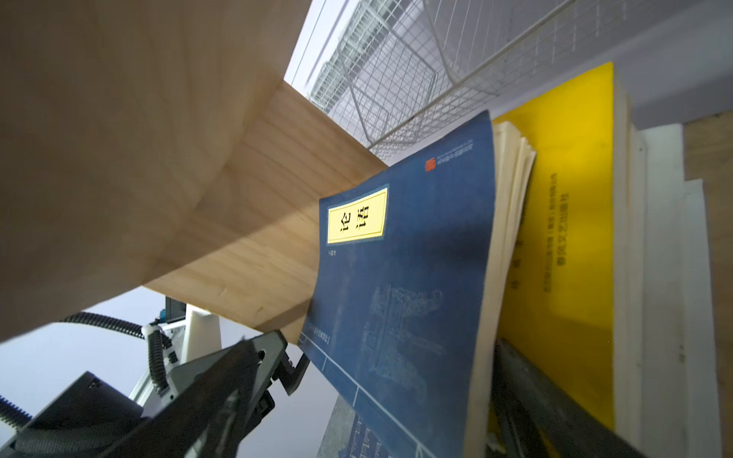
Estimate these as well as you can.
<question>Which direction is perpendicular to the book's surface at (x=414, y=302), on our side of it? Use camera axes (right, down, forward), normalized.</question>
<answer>[-0.86, -0.26, -0.45]</answer>
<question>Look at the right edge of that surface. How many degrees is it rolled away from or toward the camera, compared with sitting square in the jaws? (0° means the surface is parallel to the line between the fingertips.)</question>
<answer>59 deg toward</answer>
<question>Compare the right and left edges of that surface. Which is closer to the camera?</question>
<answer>Right</answer>
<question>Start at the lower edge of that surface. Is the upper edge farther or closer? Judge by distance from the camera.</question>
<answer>Farther</answer>
